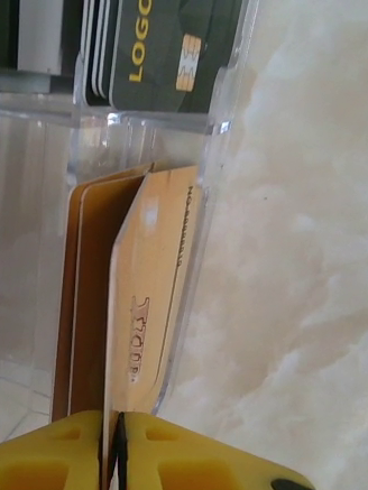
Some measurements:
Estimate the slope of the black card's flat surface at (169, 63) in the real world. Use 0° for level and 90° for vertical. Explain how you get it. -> Normal (right, down, forward): x=0.84, y=0.29, z=-0.47
Up: x=-0.06, y=0.32, z=-0.95
Result: 61 deg
